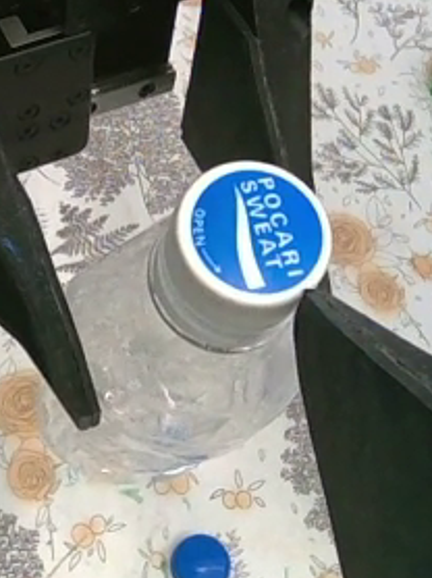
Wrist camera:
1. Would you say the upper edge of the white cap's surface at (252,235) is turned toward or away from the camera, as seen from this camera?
away
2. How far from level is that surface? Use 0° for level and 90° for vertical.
6°
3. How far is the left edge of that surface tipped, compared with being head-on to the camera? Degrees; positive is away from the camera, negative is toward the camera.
-14
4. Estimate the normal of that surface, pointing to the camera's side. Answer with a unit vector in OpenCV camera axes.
[0.19, -0.33, -0.93]
